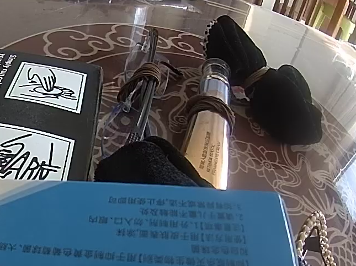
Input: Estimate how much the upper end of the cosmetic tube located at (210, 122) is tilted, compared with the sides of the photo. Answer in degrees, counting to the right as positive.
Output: 5
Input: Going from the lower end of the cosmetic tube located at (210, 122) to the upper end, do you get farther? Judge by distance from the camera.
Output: yes
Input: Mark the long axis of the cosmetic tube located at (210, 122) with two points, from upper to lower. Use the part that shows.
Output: (213, 57) and (202, 186)
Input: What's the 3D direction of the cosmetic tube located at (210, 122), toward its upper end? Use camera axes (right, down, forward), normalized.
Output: x=0.15, y=-0.71, z=0.69
